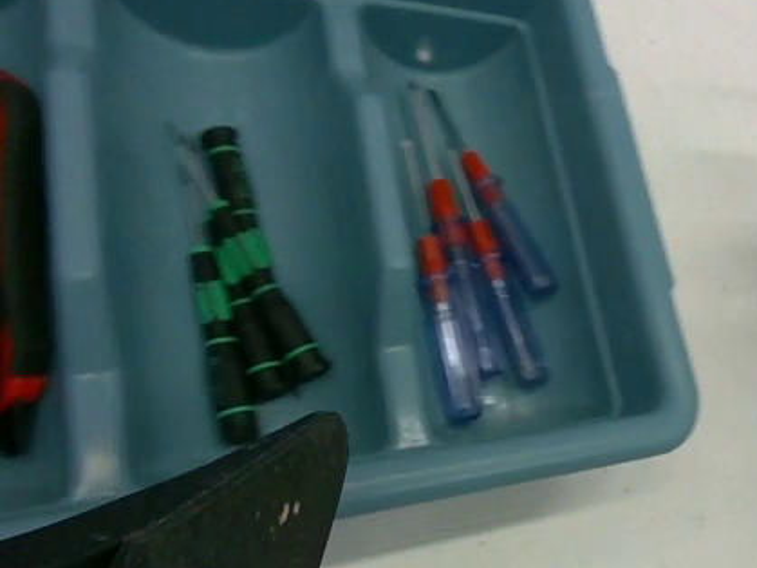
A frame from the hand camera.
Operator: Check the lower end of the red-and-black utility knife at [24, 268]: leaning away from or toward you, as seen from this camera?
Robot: toward
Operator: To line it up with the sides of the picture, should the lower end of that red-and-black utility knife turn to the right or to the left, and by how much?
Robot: 0°
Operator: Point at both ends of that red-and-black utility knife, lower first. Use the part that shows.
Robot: [24, 454] and [23, 75]
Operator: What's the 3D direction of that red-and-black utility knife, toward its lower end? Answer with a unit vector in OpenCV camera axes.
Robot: (0.01, 0.99, -0.13)
